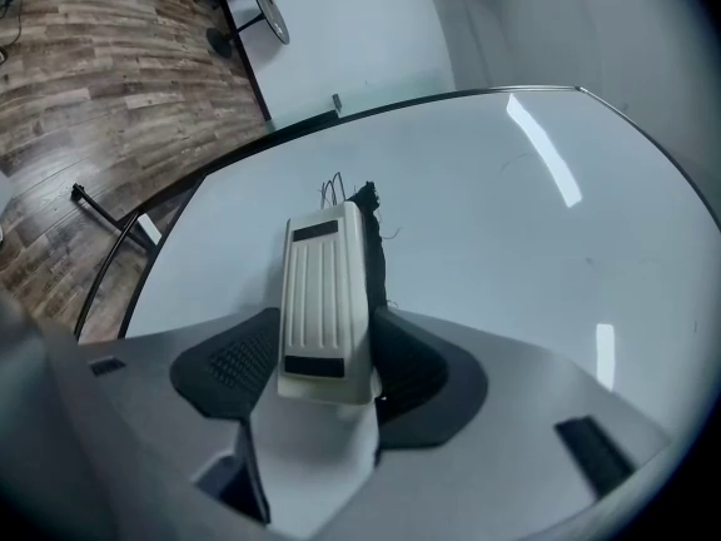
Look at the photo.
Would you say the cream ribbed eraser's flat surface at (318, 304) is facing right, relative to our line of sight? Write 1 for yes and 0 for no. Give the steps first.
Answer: Normal (right, down, forward): x=-0.17, y=-0.26, z=-0.95
Result: 0
